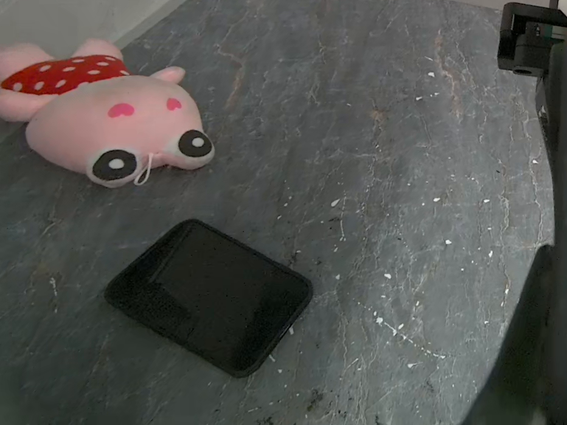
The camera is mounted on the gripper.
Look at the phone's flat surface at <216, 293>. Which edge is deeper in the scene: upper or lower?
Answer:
Upper.
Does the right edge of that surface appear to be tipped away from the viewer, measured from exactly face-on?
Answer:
No.
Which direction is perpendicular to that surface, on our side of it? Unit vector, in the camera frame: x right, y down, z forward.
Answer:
[-0.25, -0.49, -0.83]
